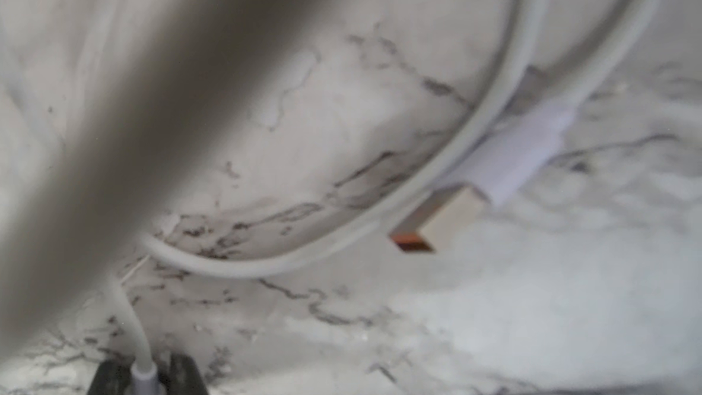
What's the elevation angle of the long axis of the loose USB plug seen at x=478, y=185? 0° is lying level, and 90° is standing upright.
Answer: 4°
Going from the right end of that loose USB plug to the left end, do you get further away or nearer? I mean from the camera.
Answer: Nearer
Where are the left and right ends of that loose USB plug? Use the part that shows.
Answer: x=405, y=253 and x=566, y=104
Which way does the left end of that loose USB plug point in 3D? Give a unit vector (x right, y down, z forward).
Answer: [-0.69, 0.72, -0.12]
